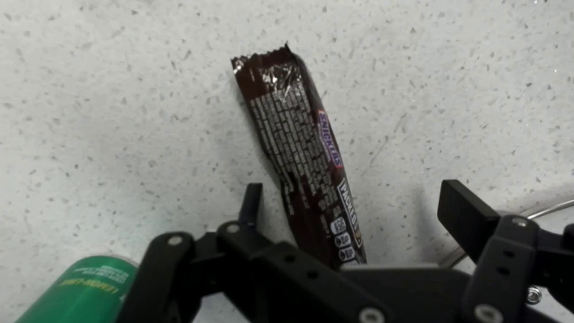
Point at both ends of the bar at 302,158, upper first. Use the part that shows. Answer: 263,46 and 342,270
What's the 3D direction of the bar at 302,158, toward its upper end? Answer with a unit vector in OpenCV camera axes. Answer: (-0.33, -0.91, -0.25)
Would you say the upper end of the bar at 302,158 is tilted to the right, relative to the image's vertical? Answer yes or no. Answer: no
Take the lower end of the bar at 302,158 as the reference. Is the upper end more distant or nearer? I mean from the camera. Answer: nearer
